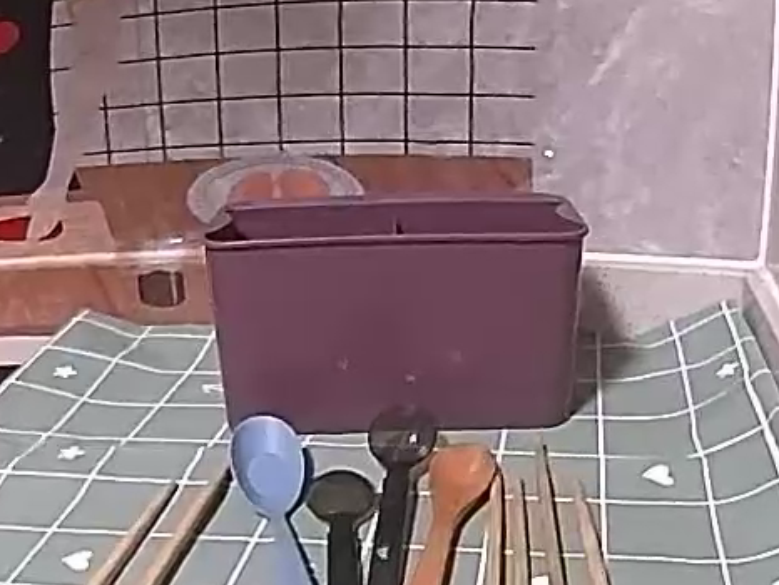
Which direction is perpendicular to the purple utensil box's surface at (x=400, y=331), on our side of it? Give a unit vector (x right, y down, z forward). x=0.00, y=0.30, z=-0.96
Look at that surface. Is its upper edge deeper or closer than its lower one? Closer.
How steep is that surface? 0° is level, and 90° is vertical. 90 deg.
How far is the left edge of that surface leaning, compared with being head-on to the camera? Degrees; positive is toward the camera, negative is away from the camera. 0
